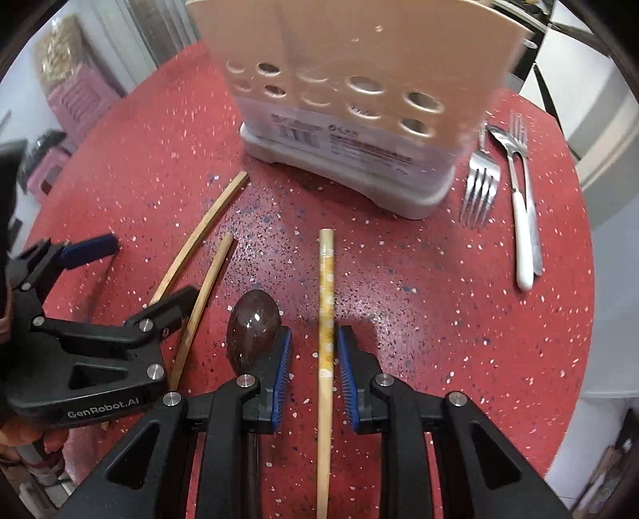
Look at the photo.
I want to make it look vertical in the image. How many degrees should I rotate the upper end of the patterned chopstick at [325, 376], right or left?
Turn it left by 1°

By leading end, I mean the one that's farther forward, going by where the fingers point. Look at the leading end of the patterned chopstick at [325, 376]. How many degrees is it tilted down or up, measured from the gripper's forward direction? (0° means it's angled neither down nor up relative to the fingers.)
Up by 57°

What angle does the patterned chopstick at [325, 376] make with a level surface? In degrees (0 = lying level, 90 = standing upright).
0°

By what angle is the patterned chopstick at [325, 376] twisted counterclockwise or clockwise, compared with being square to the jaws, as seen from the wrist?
Clockwise by 1°

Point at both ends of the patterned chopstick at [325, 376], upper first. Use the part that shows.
[326, 228] and [321, 518]

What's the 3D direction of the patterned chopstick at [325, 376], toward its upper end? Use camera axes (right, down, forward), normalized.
x=0.01, y=-0.93, z=0.36

